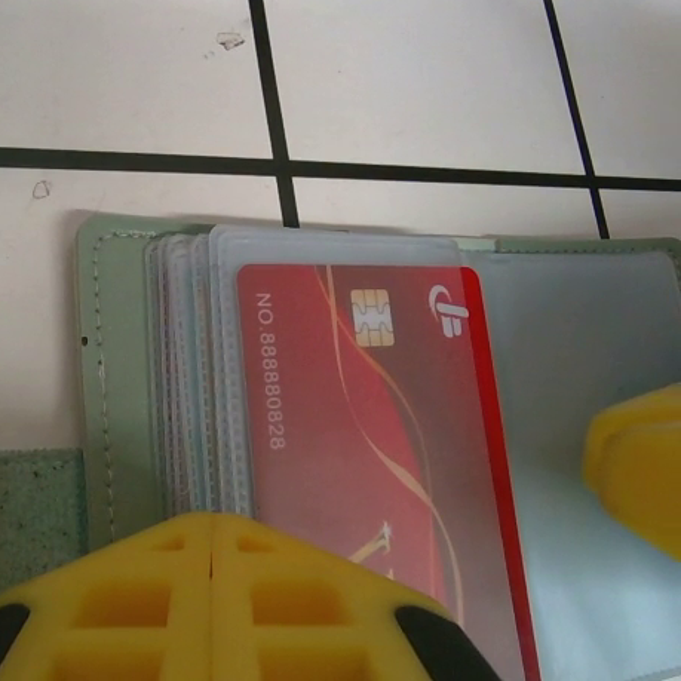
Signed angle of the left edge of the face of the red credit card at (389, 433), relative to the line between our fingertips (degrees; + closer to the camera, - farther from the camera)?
19

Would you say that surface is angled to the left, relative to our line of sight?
no

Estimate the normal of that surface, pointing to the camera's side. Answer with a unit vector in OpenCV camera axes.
(0.52, -0.16, -0.84)

